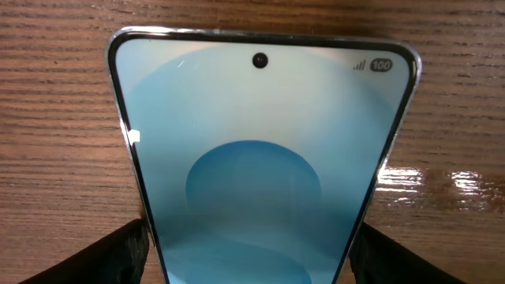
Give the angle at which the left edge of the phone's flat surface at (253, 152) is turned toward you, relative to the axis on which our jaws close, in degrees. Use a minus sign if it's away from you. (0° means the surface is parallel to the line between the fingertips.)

-2

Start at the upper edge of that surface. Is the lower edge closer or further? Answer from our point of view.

further

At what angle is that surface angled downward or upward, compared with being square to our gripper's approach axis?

down by 4 degrees

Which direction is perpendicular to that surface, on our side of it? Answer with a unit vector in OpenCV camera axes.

(-0.03, 0.49, -0.87)

